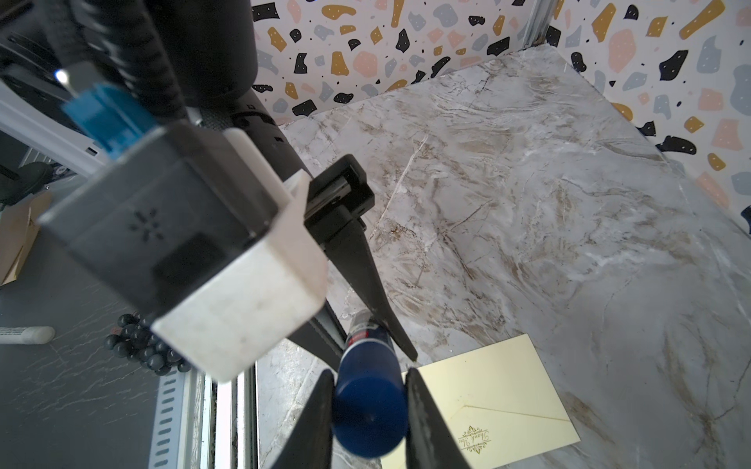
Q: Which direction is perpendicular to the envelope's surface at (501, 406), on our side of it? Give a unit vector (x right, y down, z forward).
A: (-0.11, -0.46, -0.88)
